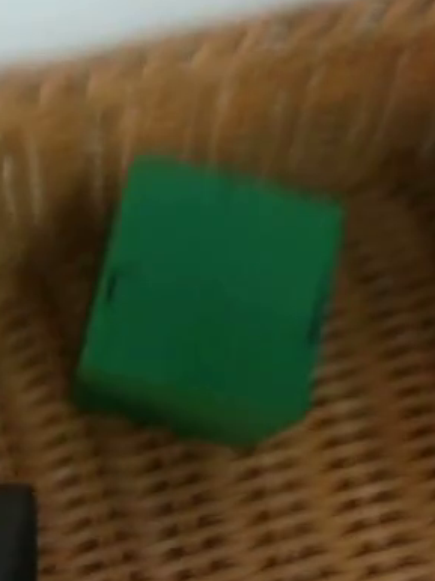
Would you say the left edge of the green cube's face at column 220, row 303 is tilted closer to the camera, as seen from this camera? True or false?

true

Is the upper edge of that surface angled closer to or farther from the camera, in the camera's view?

farther from the camera

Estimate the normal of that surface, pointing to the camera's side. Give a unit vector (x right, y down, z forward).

[0.23, -0.23, -0.95]

